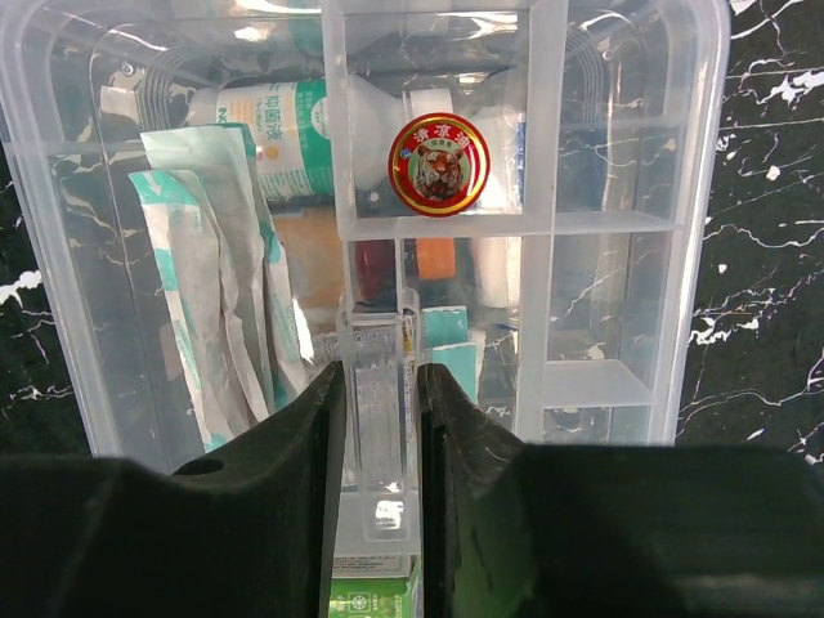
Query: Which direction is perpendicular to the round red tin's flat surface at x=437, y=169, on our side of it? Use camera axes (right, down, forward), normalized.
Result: x=0.00, y=0.32, z=-0.95
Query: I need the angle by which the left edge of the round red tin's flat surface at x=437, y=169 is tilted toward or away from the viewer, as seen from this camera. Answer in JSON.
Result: {"direction": "toward", "degrees": 3}
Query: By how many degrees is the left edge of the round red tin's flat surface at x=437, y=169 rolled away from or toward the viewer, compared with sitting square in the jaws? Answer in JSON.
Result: {"direction": "away", "degrees": 1}
